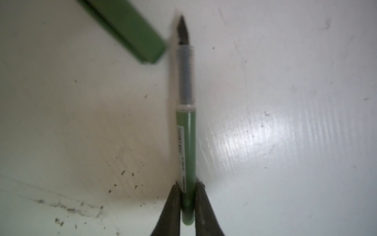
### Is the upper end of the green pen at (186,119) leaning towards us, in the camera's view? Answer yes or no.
Yes.

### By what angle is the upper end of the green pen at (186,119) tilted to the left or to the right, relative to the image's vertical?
Left by 1 degree.

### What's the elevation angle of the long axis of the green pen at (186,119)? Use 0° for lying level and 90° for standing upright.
4 degrees.

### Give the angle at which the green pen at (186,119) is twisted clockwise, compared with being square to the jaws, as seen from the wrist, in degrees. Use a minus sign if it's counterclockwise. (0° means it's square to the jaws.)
-1

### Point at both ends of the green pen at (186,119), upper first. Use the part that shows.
(184,16) and (188,225)

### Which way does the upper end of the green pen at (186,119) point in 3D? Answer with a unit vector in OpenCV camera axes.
(-0.02, -0.97, -0.23)

